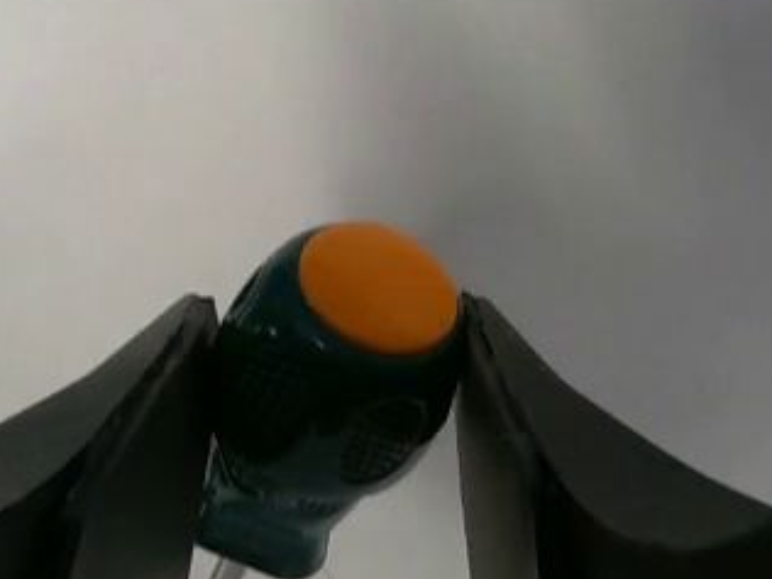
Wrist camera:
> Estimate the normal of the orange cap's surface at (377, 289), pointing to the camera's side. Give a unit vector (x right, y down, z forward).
x=0.28, y=-0.56, z=-0.78
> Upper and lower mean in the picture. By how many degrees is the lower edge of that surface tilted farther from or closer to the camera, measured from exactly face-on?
36 deg closer.
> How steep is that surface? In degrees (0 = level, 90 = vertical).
77 deg.
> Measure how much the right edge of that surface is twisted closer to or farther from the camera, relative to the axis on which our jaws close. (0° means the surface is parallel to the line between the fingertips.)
16 deg farther.
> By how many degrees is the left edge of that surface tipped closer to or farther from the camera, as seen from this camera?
19 deg closer.
